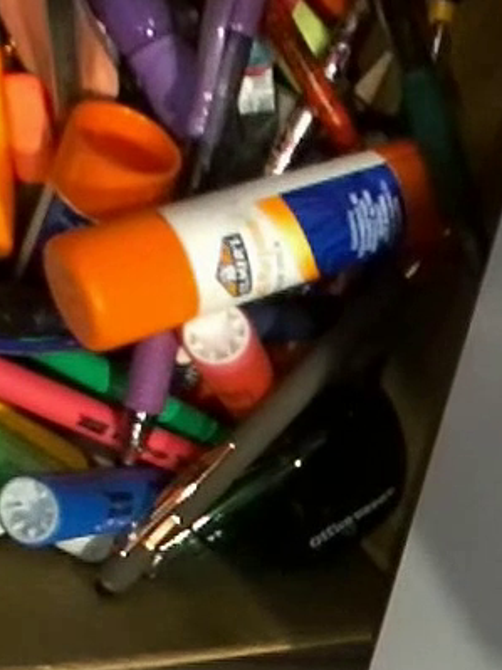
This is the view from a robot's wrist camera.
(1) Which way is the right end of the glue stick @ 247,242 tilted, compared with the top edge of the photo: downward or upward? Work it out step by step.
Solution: Ends: right 429,181; left 57,306
Result: upward
